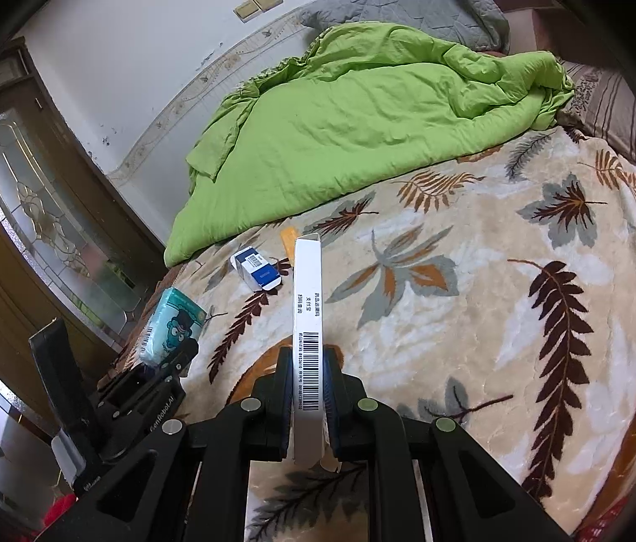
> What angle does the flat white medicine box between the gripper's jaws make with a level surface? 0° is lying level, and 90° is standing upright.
25 degrees.
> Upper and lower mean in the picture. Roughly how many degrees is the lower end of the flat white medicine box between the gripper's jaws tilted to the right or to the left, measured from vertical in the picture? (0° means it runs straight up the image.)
0 degrees.
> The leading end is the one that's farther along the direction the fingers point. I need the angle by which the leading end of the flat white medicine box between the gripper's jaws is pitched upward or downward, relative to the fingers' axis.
Up by 53 degrees.
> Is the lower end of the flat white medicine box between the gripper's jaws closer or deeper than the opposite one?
Closer.
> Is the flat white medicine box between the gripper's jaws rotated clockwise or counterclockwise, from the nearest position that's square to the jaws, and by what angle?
0 degrees.
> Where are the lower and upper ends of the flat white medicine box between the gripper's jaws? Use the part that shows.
[307, 467] and [308, 233]
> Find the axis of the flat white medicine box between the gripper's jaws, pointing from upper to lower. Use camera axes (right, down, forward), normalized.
x=0.01, y=0.90, z=-0.43
